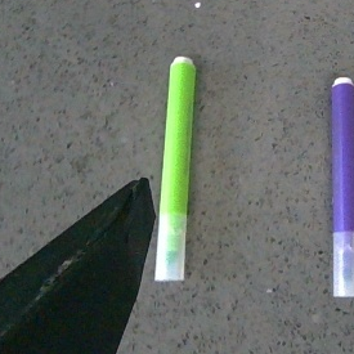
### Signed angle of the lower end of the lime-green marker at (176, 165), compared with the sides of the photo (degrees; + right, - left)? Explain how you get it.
Ends: lower (169, 281); upper (182, 57)
Result: -3

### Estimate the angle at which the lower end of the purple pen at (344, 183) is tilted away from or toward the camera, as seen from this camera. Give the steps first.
Ends: lower (346, 296); upper (343, 77)
Axis, upper to lower (right, down, forward): [-0.09, 0.97, -0.24]
Result: 14° toward the camera

